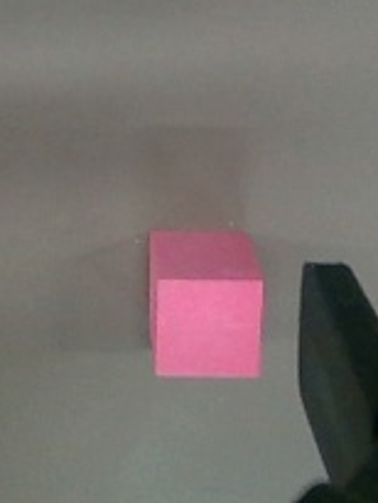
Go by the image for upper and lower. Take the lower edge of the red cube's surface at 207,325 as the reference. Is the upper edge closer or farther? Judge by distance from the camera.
closer
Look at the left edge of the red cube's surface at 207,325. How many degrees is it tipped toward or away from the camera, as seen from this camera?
toward by 6 degrees
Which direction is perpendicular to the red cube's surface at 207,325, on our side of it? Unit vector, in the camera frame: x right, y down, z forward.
[0.08, 0.45, -0.89]
